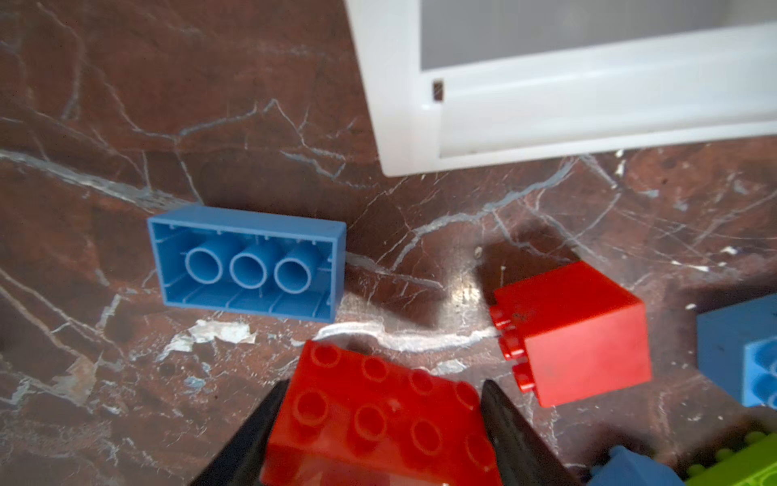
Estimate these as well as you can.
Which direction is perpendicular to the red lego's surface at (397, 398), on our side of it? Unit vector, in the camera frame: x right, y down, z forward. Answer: [0.31, -0.81, -0.49]
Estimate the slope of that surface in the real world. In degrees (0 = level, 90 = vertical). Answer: 80°
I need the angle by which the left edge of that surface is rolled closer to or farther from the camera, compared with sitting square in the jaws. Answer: closer to the camera by 18°
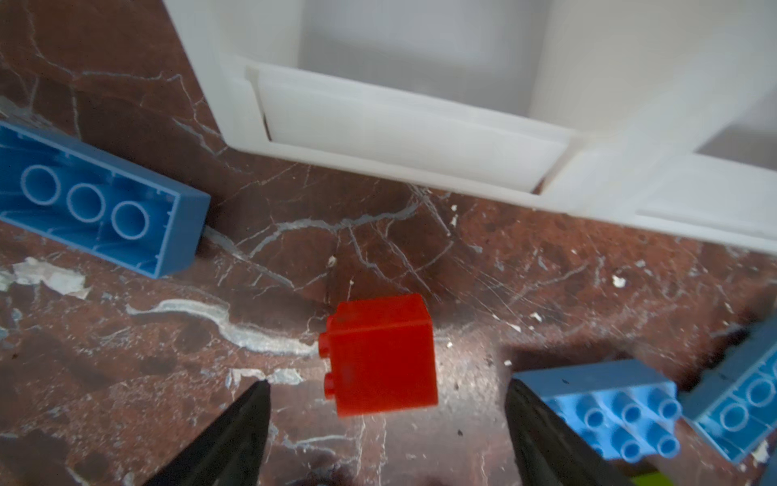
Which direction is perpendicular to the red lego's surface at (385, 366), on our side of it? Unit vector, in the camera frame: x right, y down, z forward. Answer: [0.05, 0.10, -0.99]
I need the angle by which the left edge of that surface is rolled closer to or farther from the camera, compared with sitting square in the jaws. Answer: closer to the camera by 2°
